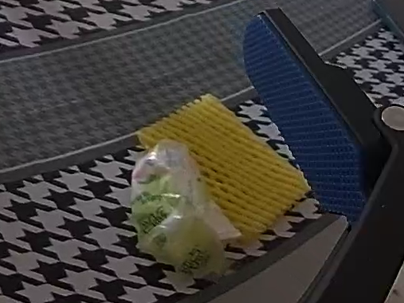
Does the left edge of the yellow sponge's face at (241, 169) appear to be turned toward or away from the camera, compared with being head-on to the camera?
toward

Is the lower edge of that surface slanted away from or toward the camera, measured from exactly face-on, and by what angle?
toward by 36 degrees

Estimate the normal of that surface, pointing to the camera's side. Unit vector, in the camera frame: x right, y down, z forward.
[0.22, -0.60, -0.77]

